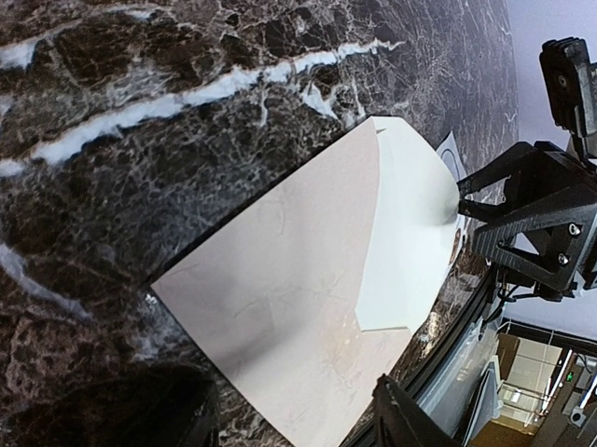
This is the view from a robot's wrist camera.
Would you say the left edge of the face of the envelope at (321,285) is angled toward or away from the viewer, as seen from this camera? toward the viewer
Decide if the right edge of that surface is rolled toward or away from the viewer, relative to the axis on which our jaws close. away from the viewer
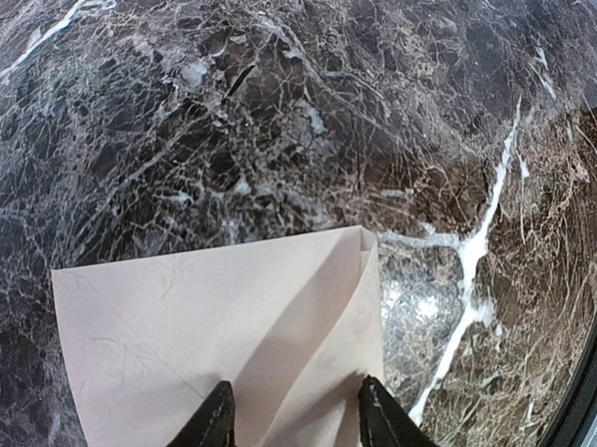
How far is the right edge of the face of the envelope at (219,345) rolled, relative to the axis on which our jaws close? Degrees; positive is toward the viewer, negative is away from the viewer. -8
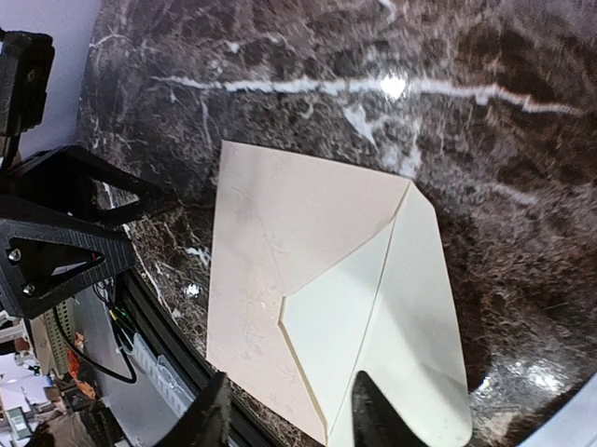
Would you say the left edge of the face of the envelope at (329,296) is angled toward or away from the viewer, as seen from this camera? away from the viewer
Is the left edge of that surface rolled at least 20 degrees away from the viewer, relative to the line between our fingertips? yes
